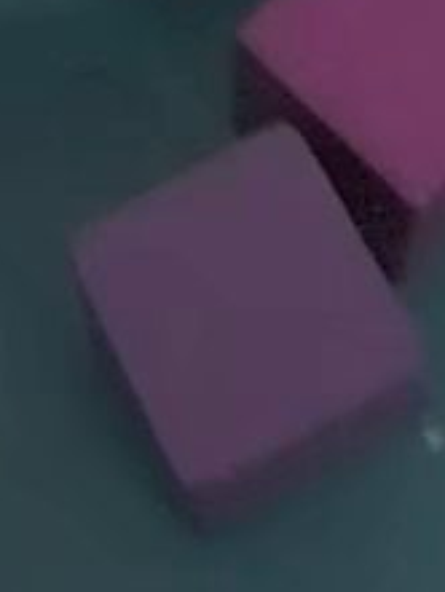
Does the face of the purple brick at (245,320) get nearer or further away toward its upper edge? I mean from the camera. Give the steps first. Normal (right, down, forward): x=-0.03, y=-0.24, z=-0.97
Result: Further away.
